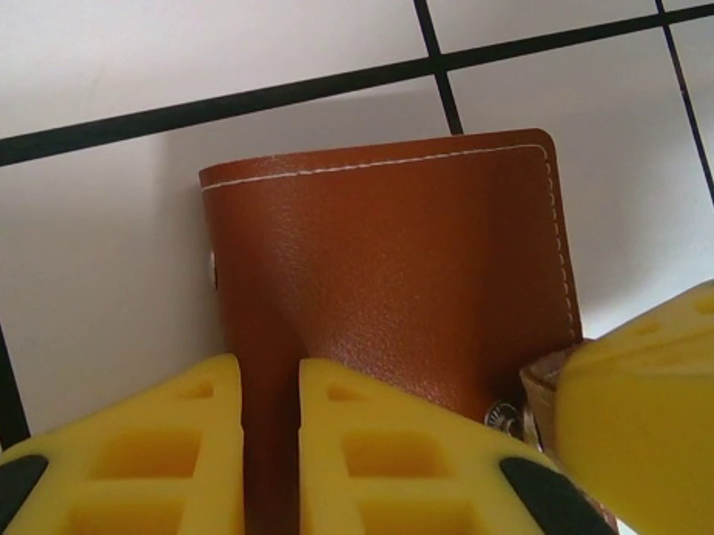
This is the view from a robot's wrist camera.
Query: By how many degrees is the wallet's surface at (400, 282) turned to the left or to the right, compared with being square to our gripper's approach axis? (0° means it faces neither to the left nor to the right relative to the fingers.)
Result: To the right by 29 deg
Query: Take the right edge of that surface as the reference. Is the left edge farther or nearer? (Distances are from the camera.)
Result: Nearer
